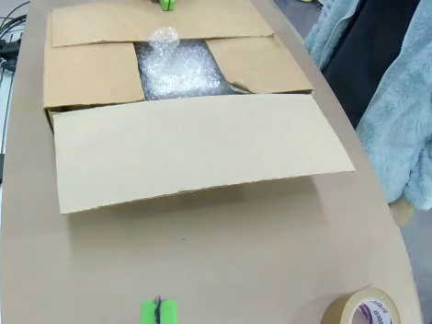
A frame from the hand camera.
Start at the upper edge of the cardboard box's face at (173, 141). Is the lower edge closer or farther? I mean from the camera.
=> closer
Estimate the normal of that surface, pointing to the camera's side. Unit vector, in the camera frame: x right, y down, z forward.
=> [0.22, -0.55, -0.80]
